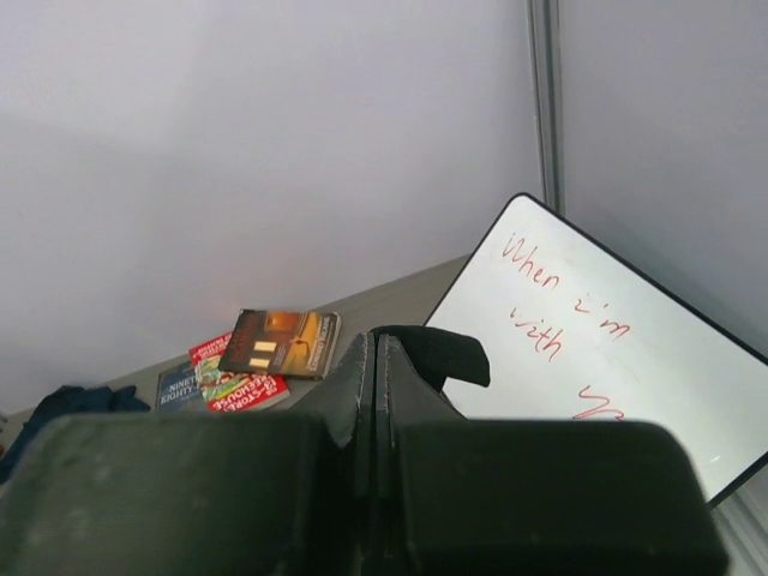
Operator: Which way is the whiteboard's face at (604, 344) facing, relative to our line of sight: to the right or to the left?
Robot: To the left
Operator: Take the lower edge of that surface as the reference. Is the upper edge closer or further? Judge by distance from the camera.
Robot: Further
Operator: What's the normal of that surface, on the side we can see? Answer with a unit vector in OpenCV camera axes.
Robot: [-0.77, -0.24, -0.59]
